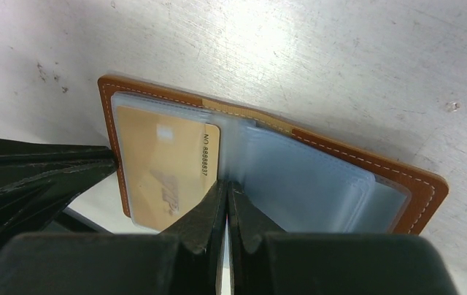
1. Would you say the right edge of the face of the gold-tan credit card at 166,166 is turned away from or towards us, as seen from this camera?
Towards us
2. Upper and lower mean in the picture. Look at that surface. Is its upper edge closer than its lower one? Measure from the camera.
Yes
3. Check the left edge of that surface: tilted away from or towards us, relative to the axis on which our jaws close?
Away from us
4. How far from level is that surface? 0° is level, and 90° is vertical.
2 degrees
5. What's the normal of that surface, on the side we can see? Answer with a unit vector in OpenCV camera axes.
[-0.33, 0.47, -0.81]
